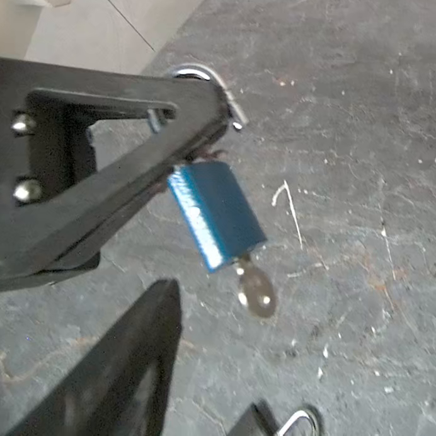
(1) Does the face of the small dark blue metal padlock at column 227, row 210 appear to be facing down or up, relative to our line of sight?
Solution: Up
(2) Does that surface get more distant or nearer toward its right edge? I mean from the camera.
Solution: More distant
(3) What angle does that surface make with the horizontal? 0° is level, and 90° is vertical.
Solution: 68 deg
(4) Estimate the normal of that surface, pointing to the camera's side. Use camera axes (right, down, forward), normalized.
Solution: x=0.57, y=-0.50, z=-0.65
